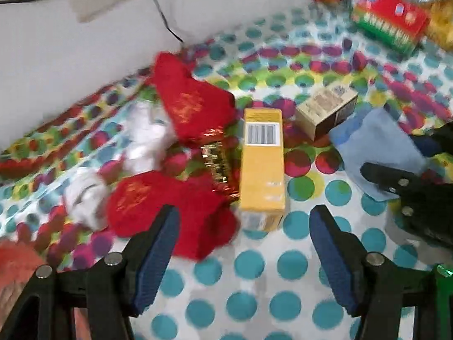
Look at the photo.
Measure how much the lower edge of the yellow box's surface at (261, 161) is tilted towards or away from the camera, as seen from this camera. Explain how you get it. Normal (right, down, forward): (-0.09, -0.46, -0.88)
Result: Towards by 29°.
